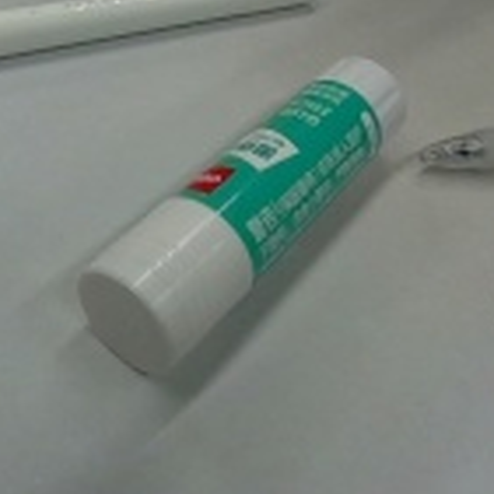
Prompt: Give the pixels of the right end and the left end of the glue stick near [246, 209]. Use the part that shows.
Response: [390, 75] and [102, 342]

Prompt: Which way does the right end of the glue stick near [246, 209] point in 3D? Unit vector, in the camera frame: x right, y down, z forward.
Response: [0.59, -0.57, 0.56]

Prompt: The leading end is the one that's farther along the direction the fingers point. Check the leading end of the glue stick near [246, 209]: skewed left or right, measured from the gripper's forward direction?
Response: Right.

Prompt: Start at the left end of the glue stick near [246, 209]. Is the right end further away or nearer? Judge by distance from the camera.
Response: Further away.

